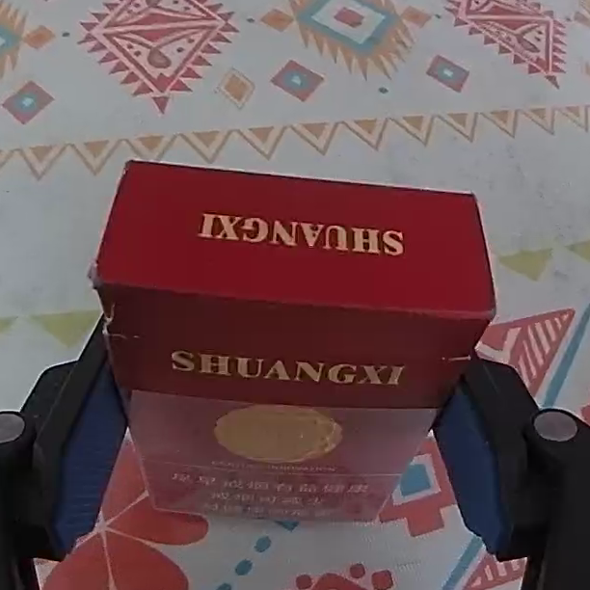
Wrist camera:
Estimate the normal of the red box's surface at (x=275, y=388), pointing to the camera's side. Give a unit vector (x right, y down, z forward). [-0.02, 0.78, -0.63]
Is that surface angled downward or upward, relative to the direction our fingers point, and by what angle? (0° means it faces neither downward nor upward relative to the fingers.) 22° down
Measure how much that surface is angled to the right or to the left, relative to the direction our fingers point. 3° left
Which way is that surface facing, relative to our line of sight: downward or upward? down
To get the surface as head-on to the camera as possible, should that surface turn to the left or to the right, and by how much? turn it 5° right
